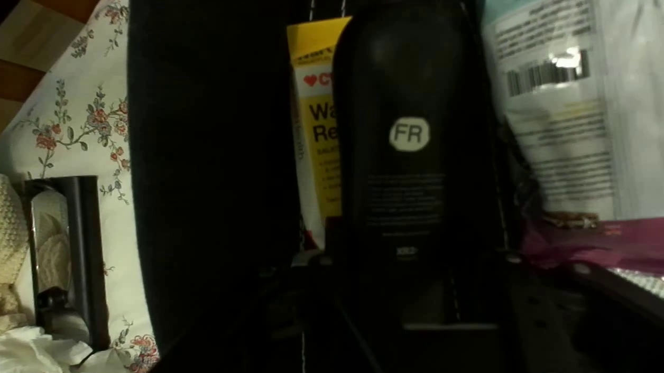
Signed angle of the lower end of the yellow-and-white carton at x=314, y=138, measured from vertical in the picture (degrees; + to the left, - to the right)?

-4

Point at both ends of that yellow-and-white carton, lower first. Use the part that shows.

x=323, y=248 and x=305, y=18

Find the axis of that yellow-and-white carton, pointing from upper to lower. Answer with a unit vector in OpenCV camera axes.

(0.07, 0.99, 0.08)

